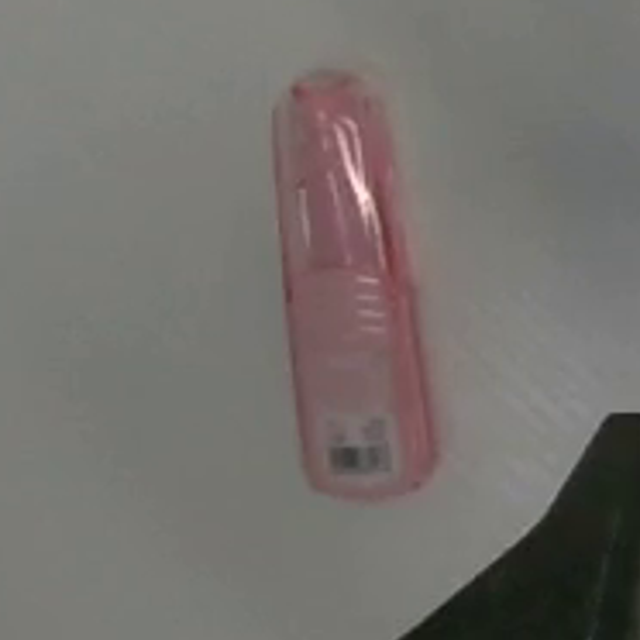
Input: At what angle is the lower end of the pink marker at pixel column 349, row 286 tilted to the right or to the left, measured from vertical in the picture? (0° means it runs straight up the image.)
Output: 7 deg right.
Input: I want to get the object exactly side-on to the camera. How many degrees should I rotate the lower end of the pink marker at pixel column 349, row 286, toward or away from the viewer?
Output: Turn it 5 deg toward the viewer.
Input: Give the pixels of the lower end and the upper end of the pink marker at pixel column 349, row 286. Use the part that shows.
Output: column 376, row 498 and column 323, row 73
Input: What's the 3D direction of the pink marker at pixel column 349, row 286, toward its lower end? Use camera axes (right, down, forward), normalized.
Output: [0.13, 0.99, 0.11]
